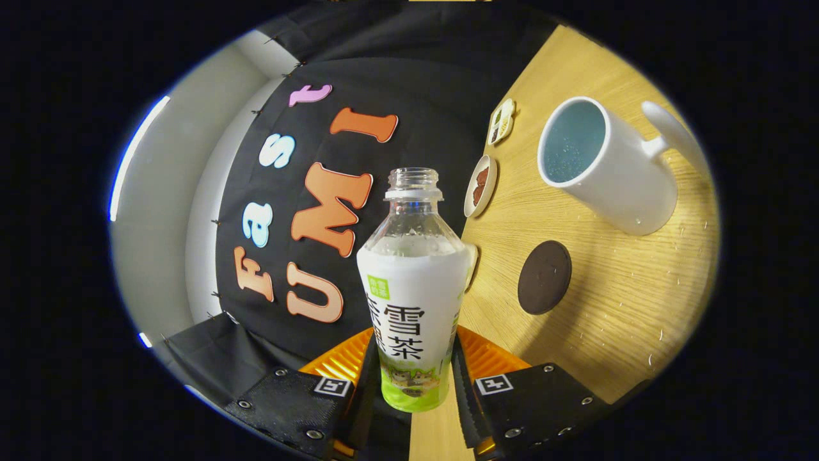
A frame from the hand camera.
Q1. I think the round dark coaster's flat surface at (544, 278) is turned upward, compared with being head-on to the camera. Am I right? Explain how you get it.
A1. Normal (right, down, forward): x=-0.95, y=-0.31, z=-0.02
Result: yes

